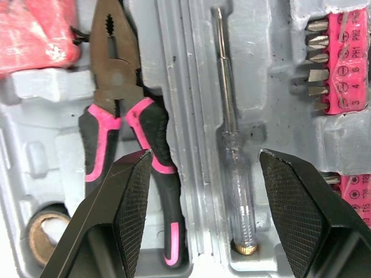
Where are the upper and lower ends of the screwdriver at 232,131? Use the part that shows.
216,8 and 246,254

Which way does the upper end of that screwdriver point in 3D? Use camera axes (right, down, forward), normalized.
x=-0.15, y=-0.98, z=-0.13

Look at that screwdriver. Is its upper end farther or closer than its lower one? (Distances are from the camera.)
closer

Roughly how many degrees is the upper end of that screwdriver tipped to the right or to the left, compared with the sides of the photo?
7 degrees to the left

